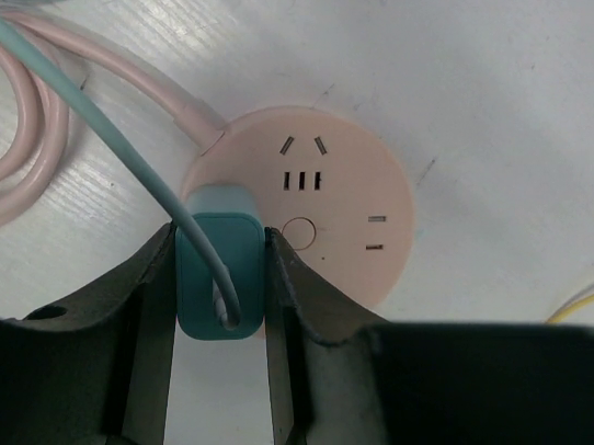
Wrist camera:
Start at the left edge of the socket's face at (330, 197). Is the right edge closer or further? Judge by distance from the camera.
Further
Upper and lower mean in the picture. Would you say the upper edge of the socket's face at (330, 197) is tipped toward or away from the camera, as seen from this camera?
Toward
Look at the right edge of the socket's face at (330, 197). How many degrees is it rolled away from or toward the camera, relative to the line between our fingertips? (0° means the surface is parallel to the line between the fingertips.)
6 degrees away
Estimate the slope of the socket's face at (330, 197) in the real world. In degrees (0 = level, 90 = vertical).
1 degree
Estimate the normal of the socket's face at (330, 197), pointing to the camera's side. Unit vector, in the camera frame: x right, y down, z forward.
(0.22, 0.32, -0.92)
